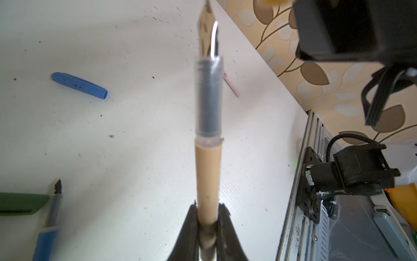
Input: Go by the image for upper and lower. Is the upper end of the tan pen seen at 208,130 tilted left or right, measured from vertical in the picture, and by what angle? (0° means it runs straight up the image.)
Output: 0 degrees
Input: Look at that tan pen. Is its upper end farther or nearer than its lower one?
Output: Nearer
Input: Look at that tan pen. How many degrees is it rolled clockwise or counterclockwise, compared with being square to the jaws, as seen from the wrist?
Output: 0 degrees
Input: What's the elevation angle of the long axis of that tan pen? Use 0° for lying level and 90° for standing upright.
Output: 41 degrees
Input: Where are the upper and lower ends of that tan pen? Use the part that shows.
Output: 209,0 and 207,260
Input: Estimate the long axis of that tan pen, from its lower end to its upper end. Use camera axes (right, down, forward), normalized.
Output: x=0.01, y=-0.93, z=-0.37
